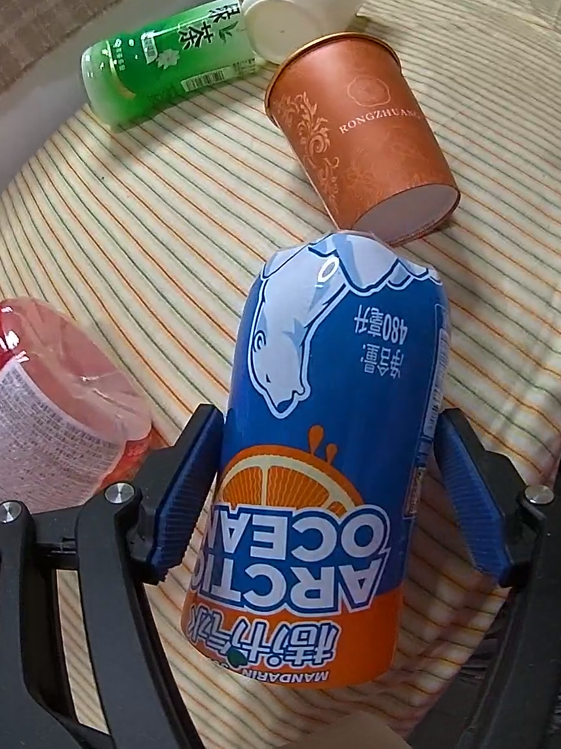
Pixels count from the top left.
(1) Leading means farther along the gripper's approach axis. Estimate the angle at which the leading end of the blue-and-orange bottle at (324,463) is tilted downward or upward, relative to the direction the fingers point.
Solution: 55° up
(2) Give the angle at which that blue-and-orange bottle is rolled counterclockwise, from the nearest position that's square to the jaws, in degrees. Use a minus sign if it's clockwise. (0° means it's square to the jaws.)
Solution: -12
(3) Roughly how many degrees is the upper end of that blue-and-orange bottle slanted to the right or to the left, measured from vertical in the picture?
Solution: 10° right
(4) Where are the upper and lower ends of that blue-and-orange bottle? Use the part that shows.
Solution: (363,234) and (280,684)
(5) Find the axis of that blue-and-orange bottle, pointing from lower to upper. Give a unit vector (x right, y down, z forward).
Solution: (0.20, -0.97, 0.16)
